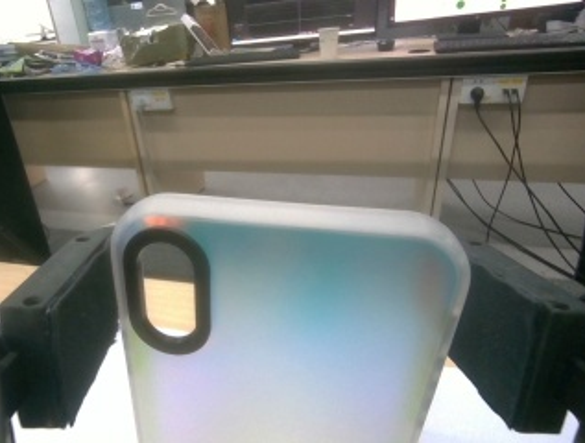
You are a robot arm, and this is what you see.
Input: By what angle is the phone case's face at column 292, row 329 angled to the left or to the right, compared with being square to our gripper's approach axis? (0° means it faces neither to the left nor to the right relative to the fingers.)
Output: Left by 6 degrees
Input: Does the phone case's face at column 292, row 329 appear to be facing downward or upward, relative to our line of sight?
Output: Down
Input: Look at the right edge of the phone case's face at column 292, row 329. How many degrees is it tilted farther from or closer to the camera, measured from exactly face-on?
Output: Farther by 2 degrees
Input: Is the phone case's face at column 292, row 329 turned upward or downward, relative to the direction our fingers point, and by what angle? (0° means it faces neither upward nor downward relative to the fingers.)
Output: Down by 5 degrees
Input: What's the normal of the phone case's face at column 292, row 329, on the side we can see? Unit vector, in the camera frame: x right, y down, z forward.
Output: x=0.04, y=0.37, z=-0.93
